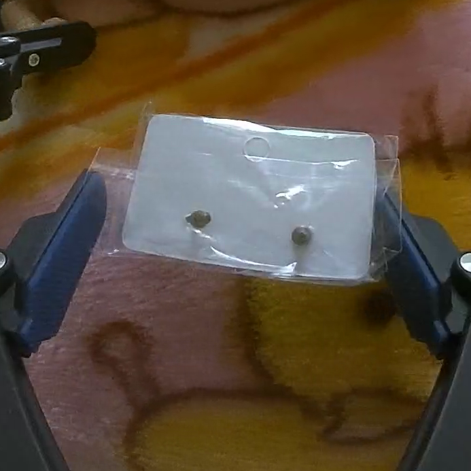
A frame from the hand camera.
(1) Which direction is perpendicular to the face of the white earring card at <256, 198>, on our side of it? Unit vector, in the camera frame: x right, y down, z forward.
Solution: x=-0.05, y=-0.16, z=-0.99
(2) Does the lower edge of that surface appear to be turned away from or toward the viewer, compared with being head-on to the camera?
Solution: Toward.
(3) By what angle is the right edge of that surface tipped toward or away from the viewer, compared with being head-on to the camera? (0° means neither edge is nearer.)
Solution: 0 degrees.
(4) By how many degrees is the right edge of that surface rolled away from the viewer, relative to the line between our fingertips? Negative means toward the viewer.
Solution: -3
